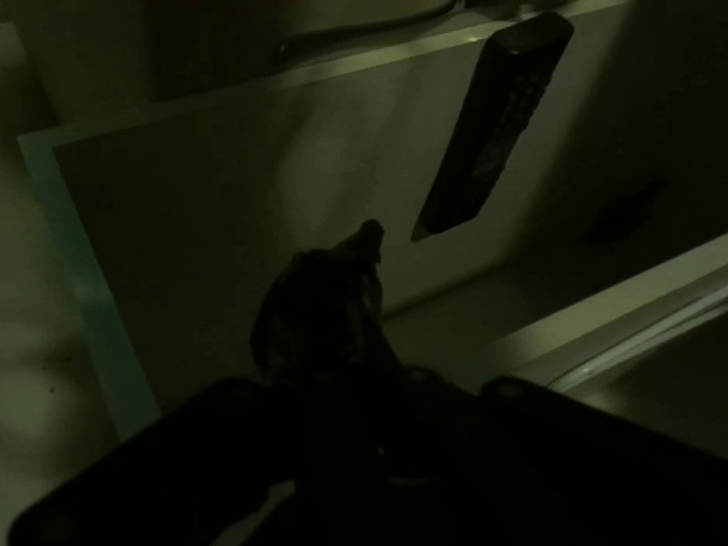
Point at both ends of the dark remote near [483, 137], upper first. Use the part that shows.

[541, 8] and [433, 247]

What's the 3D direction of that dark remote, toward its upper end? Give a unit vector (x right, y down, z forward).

[0.13, -0.50, -0.85]

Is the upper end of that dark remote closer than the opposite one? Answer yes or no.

yes

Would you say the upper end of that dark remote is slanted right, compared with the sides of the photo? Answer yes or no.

yes

